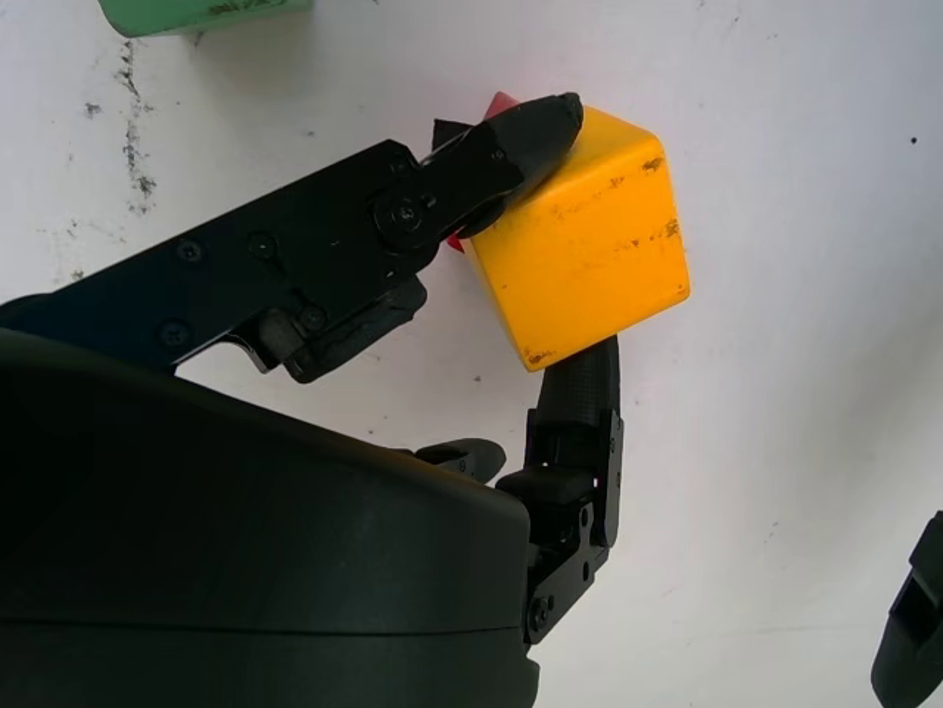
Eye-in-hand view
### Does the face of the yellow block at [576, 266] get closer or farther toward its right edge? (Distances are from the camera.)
Farther.

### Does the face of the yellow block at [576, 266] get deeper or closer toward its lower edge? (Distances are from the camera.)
Deeper.

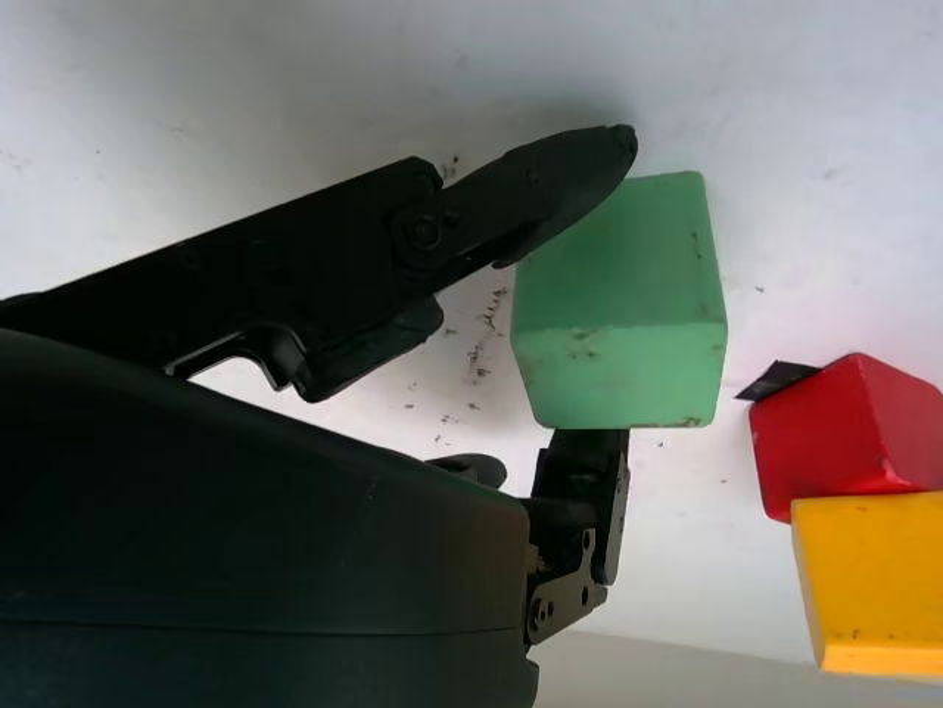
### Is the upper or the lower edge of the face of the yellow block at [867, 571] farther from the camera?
The upper edge.

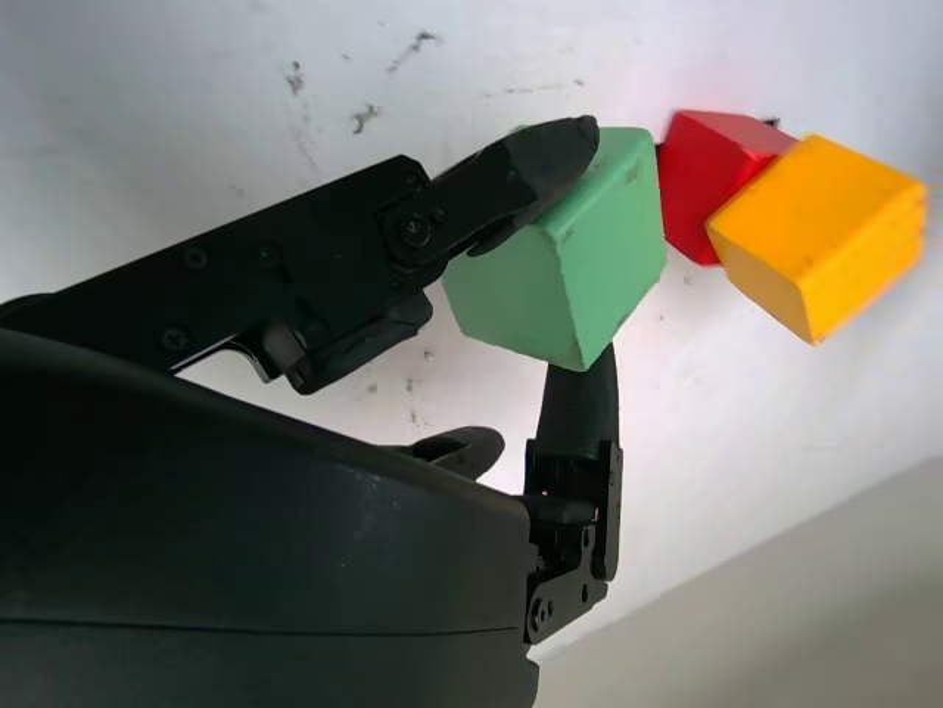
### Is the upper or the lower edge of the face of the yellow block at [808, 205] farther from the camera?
The upper edge.

